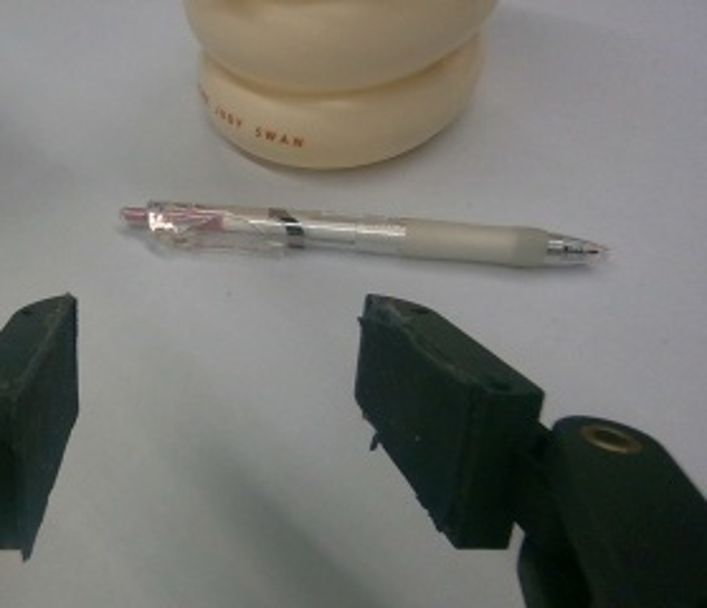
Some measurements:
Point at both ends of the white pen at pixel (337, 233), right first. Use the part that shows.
(605, 249) and (122, 220)
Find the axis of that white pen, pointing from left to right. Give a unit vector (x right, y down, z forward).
[0.99, 0.10, -0.01]
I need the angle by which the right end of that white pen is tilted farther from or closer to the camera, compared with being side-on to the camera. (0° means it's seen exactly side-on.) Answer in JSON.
{"direction": "closer", "degrees": 3}
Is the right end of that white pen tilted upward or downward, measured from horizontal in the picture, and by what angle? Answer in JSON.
{"direction": "down", "degrees": 3}
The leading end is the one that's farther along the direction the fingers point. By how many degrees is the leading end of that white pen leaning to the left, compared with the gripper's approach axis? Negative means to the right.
70
